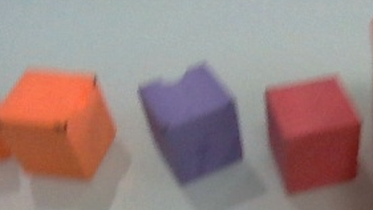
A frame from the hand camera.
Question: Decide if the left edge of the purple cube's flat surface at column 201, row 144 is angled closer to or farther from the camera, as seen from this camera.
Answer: closer

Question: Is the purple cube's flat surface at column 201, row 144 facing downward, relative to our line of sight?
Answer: yes

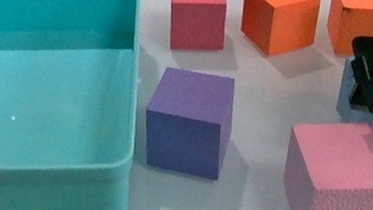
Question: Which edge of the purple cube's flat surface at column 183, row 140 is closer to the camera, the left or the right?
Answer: right

